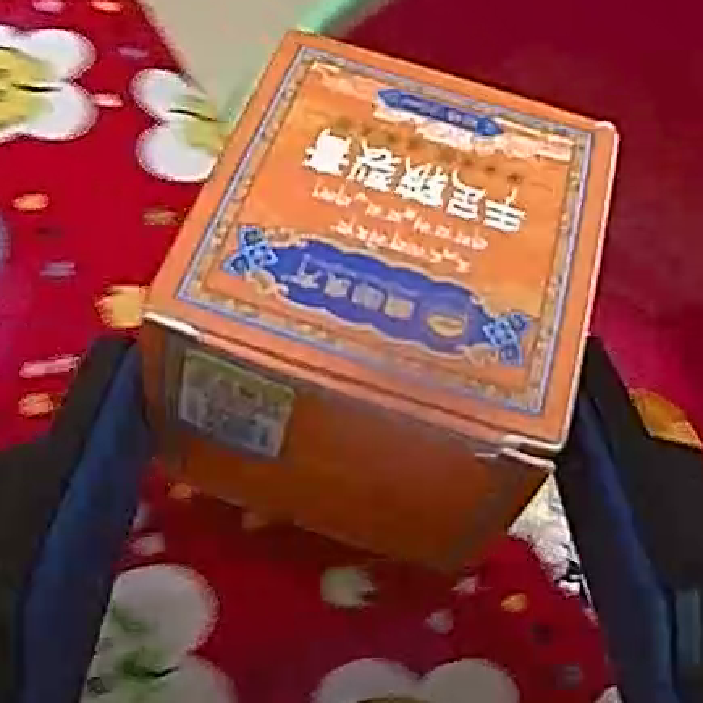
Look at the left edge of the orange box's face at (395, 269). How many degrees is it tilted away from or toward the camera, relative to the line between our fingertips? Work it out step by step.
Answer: Normal (right, down, forward): (0.12, -0.44, -0.89)
Line between the fingertips: (1.00, 0.00, 0.01)
Result: toward the camera by 6 degrees
